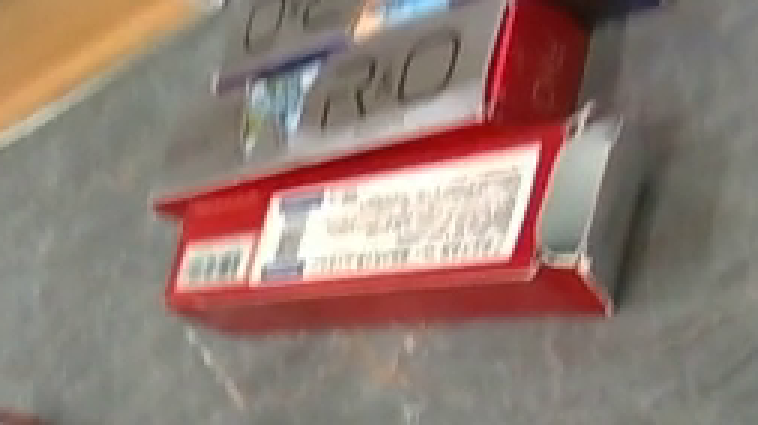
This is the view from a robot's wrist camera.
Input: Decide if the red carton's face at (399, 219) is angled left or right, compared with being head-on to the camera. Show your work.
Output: Normal (right, down, forward): (-0.67, -0.38, -0.64)
Result: Left.
